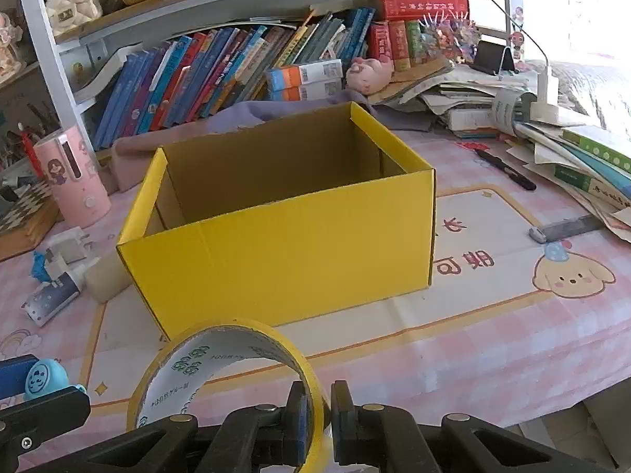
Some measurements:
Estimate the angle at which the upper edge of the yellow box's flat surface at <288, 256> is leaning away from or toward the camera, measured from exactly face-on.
36° toward
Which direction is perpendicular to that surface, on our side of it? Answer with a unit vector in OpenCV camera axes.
(0.21, 0.54, -0.82)
